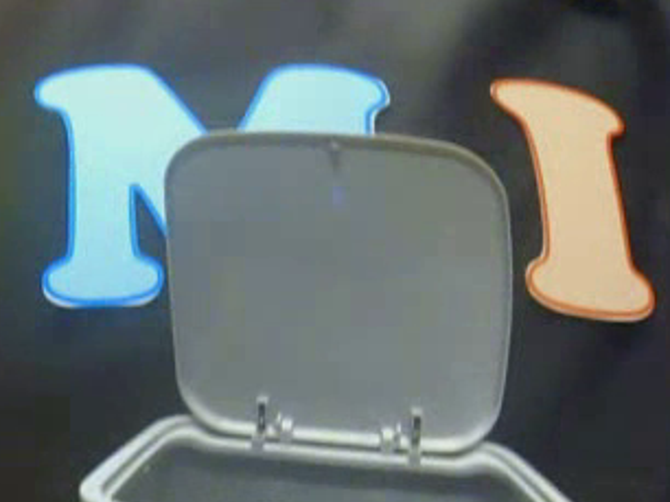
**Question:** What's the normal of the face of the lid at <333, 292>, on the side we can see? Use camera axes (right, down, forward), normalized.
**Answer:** (0.10, 0.04, -0.99)

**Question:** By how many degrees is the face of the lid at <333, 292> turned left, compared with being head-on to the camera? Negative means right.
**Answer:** -5

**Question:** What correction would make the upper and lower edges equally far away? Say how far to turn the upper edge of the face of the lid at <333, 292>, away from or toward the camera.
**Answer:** Turn it 6 deg away from the camera

